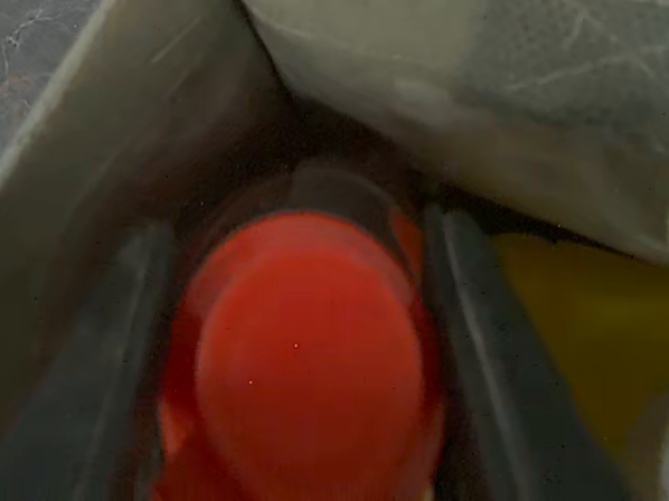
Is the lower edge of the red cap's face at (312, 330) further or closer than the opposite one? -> further
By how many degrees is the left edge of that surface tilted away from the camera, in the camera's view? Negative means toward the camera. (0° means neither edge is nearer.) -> -3
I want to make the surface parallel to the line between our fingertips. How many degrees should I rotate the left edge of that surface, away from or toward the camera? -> turn it away from the camera by 1°
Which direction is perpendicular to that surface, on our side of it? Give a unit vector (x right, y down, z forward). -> x=0.07, y=0.16, z=-0.98
